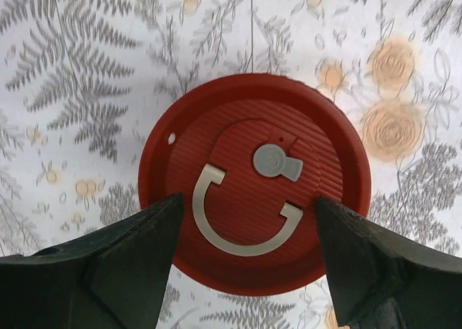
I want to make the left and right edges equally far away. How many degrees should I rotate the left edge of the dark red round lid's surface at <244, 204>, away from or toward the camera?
Turn it toward the camera by 3 degrees
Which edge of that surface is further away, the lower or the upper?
Lower
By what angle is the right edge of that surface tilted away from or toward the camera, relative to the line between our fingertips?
Toward by 1 degree
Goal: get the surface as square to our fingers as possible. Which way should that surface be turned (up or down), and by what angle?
Turn it down by 42 degrees
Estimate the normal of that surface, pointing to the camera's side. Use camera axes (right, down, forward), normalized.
[-0.09, 0.13, -0.99]
